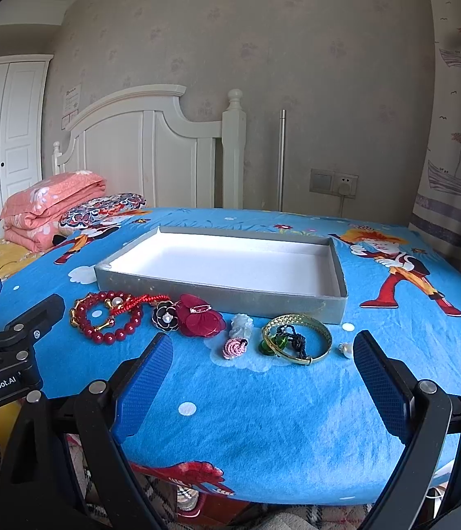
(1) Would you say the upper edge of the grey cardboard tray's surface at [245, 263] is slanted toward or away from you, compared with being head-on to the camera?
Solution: Away.
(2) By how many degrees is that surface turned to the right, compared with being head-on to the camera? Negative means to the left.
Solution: 0
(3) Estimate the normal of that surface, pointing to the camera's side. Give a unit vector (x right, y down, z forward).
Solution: [-0.03, -0.88, -0.47]
